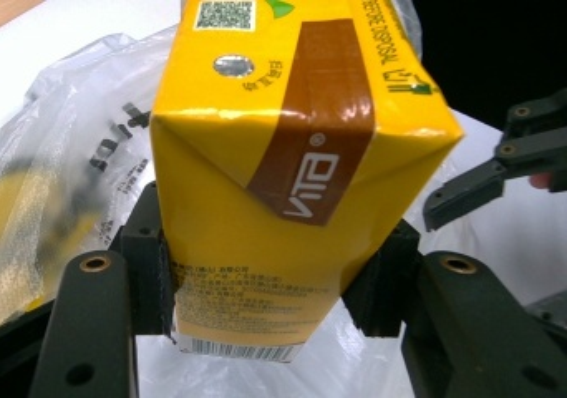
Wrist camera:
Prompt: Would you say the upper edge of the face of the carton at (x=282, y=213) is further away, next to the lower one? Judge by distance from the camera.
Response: No.

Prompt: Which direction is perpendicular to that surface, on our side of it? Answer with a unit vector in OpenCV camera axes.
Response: [0.05, 0.72, -0.69]

